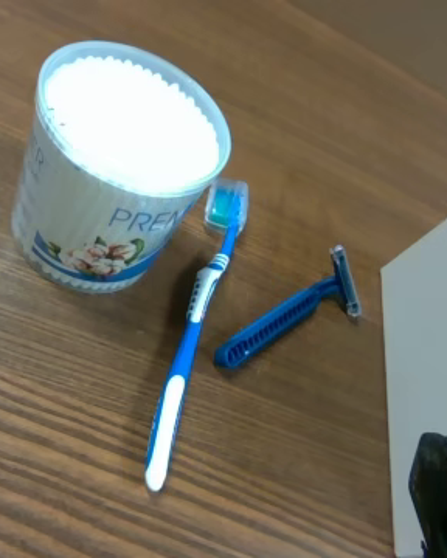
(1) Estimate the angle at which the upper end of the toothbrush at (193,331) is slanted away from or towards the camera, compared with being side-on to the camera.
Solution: 38° away.
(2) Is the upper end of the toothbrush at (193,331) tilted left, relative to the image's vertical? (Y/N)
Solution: N
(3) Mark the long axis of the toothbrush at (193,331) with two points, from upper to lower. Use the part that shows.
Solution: (239,181) and (145,488)
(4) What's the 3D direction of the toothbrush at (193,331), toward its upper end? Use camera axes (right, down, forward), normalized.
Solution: x=0.21, y=-0.73, z=0.65
